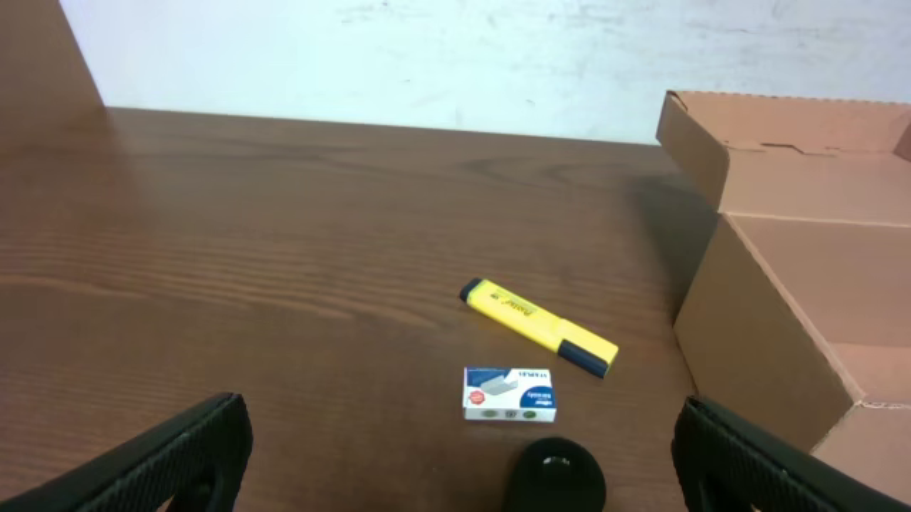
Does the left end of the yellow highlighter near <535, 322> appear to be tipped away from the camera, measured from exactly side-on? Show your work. Ends: left <464, 285>; right <611, 362>
Axis, right to left (right, down, forward): [-0.79, -0.39, 0.48]
Result: Yes
